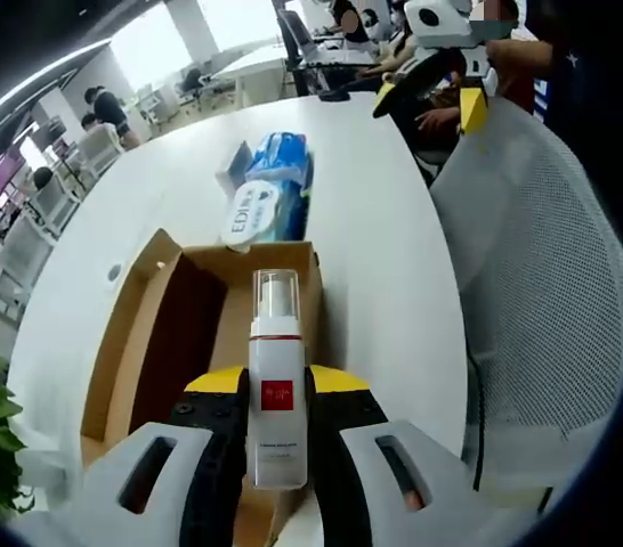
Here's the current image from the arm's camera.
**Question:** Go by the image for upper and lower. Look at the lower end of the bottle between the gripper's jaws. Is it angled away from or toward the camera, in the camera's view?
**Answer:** toward the camera

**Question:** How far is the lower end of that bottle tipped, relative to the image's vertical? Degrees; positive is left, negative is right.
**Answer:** 0

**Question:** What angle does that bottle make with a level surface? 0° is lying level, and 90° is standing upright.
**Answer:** 3 degrees

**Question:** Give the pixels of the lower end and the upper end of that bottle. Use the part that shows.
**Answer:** <276, 489> and <275, 270>

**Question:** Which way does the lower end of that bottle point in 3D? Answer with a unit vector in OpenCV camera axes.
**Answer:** [0.10, 0.82, -0.57]

